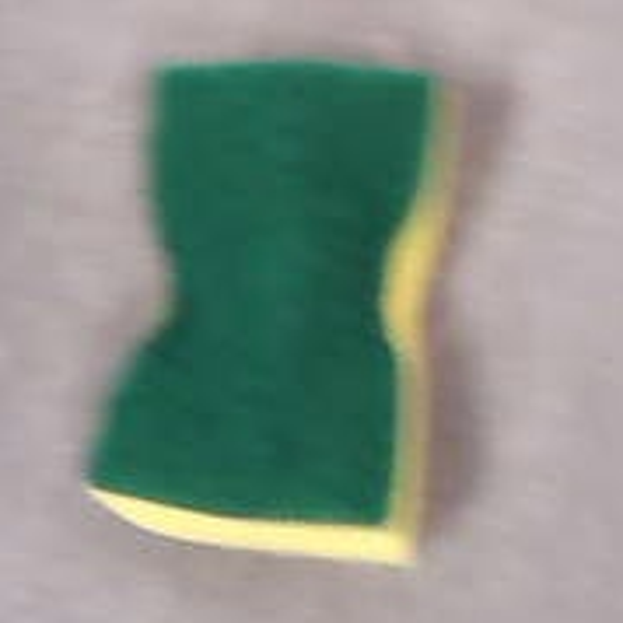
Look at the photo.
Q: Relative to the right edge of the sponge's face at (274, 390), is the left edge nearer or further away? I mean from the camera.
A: Further away.
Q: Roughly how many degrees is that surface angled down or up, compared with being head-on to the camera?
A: Up by 13 deg.
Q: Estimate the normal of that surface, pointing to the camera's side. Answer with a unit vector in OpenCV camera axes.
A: x=-0.16, y=-0.27, z=-0.95
